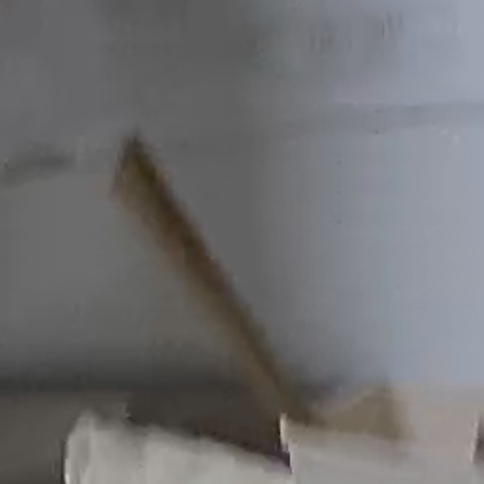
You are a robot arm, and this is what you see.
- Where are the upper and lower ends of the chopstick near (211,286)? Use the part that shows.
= (119,147) and (306,425)
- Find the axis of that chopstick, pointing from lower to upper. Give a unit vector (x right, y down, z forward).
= (-0.54, -0.81, -0.21)
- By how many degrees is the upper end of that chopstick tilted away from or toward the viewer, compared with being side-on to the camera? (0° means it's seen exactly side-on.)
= Toward the viewer by 13°.
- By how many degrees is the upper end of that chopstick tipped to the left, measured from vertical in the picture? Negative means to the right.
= 34
